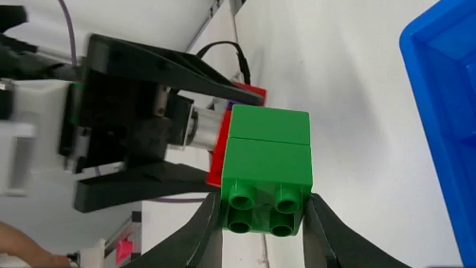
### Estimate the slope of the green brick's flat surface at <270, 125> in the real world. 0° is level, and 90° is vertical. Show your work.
Normal (right, down, forward): x=0.03, y=-0.72, z=-0.70
Up: x=-0.86, y=-0.19, z=-0.48
Result: 64°.

